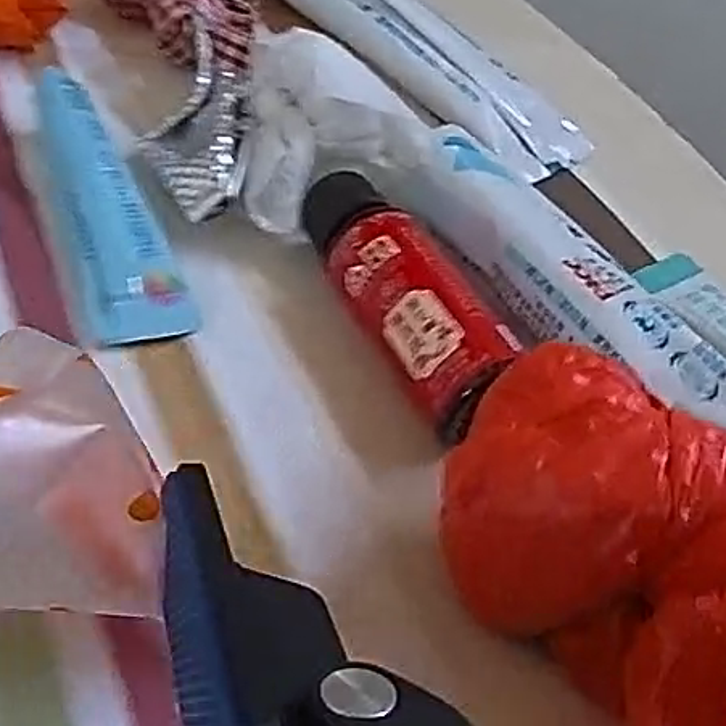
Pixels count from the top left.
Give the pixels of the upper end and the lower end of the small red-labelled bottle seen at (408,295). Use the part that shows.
(318,179) and (494,412)
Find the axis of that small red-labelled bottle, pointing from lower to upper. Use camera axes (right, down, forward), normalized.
x=-0.44, y=-0.66, z=0.61
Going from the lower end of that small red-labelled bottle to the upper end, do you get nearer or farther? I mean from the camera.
Farther
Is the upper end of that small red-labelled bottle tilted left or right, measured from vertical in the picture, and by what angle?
37° left
